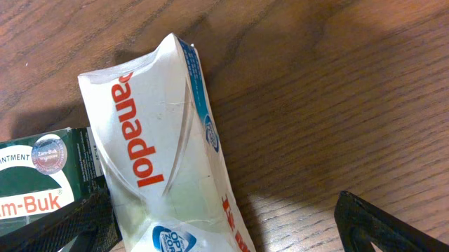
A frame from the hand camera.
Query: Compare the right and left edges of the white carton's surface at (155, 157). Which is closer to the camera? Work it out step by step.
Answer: Normal (right, down, forward): x=-0.15, y=0.03, z=-0.99
Result: right
